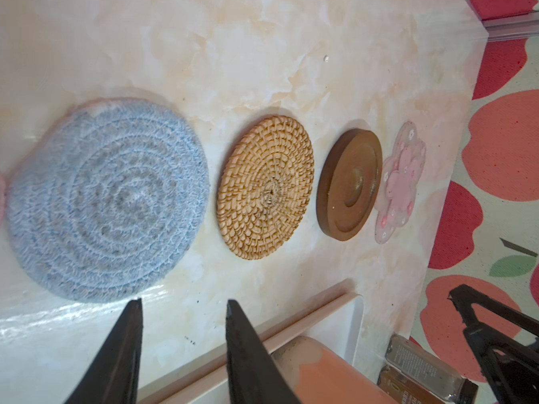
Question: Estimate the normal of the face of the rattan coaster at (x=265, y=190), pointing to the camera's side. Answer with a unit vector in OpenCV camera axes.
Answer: x=0.76, y=0.31, z=-0.57

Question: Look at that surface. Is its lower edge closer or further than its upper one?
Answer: Further.

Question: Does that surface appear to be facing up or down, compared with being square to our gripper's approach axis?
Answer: Up.

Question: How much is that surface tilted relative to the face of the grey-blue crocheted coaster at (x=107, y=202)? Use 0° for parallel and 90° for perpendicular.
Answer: 3 degrees.

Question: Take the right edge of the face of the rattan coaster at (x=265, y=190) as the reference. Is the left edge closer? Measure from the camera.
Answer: Yes.

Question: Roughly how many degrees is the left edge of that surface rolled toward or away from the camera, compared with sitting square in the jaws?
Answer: 33 degrees toward.

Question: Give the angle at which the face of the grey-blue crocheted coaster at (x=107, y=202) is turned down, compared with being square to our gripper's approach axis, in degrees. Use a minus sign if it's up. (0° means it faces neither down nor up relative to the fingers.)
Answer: -15

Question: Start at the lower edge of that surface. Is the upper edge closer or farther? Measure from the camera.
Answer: Closer.

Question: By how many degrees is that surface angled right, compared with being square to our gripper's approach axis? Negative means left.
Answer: 34

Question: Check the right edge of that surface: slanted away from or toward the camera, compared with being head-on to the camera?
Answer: Away.

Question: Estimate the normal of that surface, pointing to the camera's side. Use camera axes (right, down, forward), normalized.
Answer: x=0.76, y=0.27, z=-0.60

